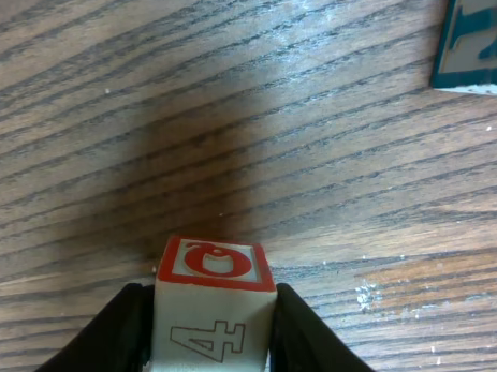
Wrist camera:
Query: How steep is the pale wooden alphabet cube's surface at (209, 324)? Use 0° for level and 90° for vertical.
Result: 7°
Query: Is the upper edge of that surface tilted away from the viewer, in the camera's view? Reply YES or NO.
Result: NO
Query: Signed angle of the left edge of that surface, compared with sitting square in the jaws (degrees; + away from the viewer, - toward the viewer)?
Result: 0
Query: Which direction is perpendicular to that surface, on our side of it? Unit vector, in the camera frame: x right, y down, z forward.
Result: x=0.14, y=0.10, z=-0.99
